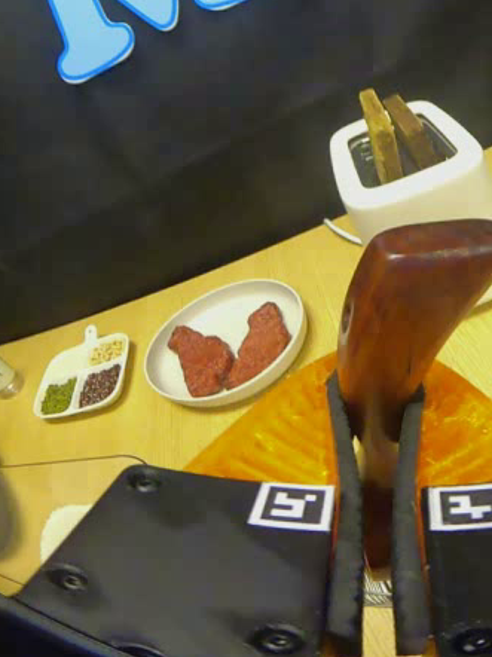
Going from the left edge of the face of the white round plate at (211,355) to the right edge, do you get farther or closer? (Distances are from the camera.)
closer
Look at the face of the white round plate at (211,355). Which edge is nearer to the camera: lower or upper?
the lower edge
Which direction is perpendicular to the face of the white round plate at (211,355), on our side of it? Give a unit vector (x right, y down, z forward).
x=-0.52, y=-0.62, z=-0.59
